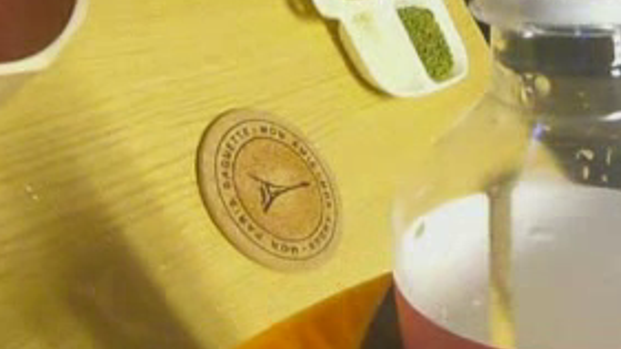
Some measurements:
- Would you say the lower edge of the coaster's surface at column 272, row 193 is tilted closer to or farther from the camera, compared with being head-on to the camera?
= closer
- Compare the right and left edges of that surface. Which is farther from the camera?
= right
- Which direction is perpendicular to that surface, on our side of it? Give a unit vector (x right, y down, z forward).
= (0.67, -0.33, -0.67)
